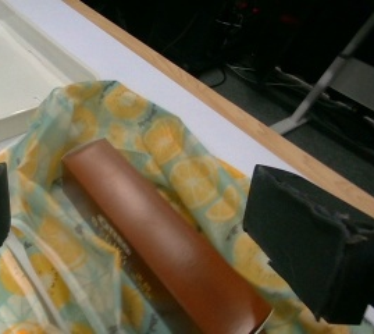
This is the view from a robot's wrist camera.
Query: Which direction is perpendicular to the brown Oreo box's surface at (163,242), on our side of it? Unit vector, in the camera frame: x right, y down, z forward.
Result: (0.29, -0.64, -0.72)
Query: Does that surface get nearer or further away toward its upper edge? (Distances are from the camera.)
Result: Further away
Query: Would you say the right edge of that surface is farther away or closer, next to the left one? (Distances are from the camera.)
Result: Farther away
